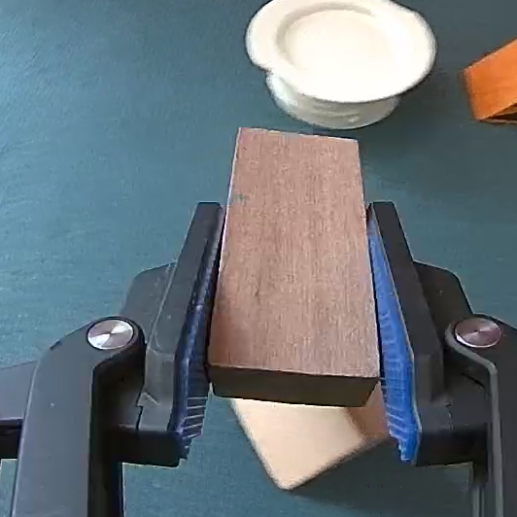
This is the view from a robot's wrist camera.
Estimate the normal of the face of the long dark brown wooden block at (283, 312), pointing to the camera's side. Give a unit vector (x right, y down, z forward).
[0.02, -0.59, -0.81]
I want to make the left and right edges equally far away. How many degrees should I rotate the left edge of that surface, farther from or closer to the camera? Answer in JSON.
{"turn": "farther", "degrees": 3}
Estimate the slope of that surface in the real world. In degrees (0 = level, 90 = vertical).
7 degrees
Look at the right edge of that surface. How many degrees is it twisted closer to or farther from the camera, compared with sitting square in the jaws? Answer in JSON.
{"direction": "farther", "degrees": 3}
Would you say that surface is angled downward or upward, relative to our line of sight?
up
